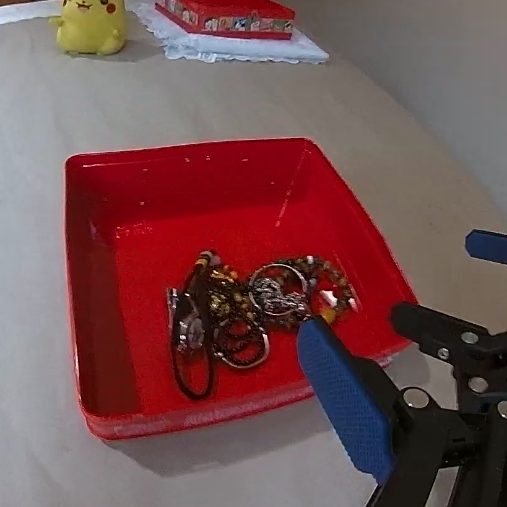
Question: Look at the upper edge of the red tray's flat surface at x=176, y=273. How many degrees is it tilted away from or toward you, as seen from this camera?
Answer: away by 34°

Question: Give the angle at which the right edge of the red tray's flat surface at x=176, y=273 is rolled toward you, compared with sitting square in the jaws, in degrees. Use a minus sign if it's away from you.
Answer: 0

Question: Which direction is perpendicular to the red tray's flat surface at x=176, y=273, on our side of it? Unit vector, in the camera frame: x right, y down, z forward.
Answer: (0.23, -0.61, -0.76)

